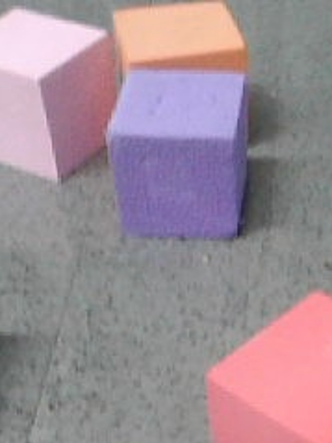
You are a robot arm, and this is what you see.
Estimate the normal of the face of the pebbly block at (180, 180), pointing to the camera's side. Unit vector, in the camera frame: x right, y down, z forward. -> [-0.17, 0.60, -0.78]
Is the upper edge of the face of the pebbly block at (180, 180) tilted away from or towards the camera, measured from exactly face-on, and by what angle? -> 35° towards
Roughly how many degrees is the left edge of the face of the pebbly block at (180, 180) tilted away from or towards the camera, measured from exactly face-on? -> 11° away
